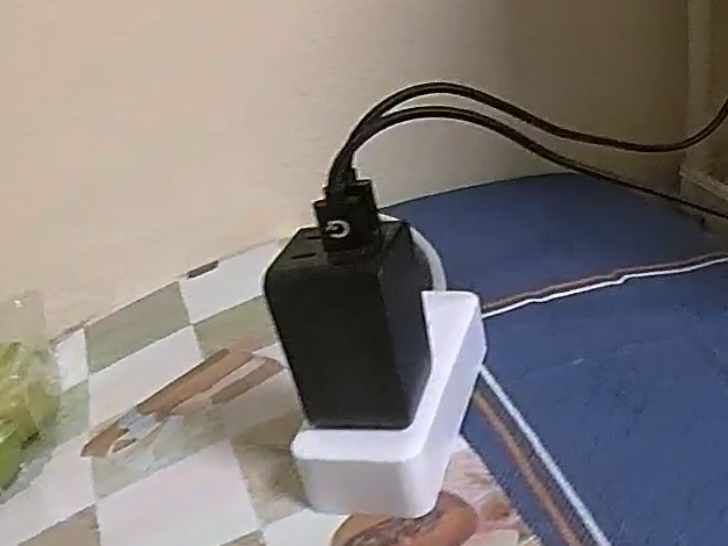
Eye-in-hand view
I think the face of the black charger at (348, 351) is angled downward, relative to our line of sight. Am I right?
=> yes
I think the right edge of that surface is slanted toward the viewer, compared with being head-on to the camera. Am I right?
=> yes
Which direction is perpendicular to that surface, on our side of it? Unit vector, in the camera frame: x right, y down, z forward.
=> (-0.21, 0.49, -0.85)
